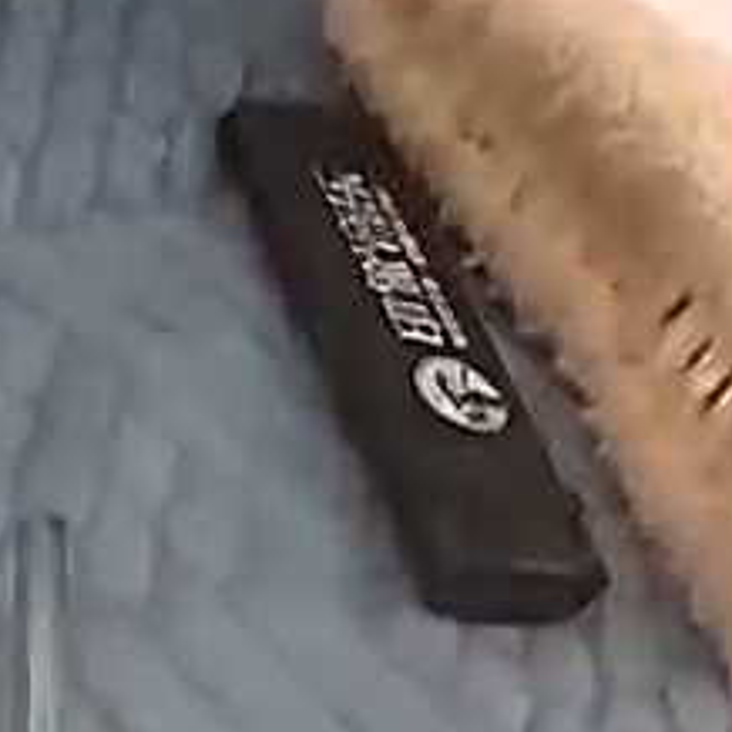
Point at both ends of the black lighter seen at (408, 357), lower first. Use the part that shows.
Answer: (543, 637) and (267, 81)
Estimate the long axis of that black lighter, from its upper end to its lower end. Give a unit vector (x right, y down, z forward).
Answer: x=0.34, y=0.71, z=-0.62
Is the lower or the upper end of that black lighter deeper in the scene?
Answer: The upper end
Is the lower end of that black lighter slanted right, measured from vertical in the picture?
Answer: Yep
